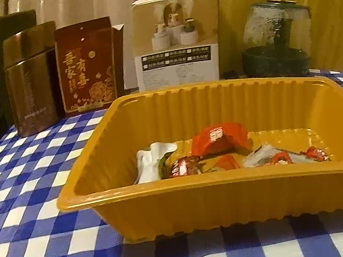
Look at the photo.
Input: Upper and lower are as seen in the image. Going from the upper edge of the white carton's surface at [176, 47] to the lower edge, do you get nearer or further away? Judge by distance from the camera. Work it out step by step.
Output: Normal (right, down, forward): x=-0.03, y=0.42, z=-0.91
Result: Further away
